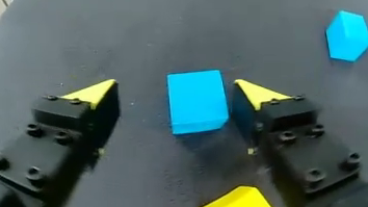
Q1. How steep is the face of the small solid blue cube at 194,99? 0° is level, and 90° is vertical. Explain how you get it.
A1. Normal (right, down, forward): [0.01, -0.30, -0.95]
Up: [0.02, -0.32, -0.95]
Result: 1 degree.

